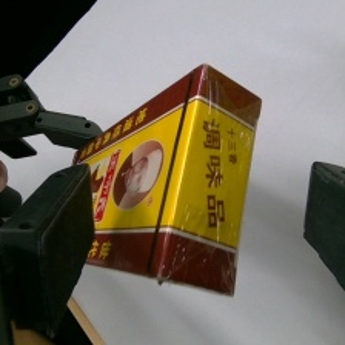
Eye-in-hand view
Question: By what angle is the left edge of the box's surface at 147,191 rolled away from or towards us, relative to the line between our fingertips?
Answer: 54° away

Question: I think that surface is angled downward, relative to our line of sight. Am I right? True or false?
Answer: false

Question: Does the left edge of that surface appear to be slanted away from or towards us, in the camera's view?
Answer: away

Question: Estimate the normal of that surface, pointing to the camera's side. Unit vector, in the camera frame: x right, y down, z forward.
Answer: [-0.80, -0.33, -0.50]

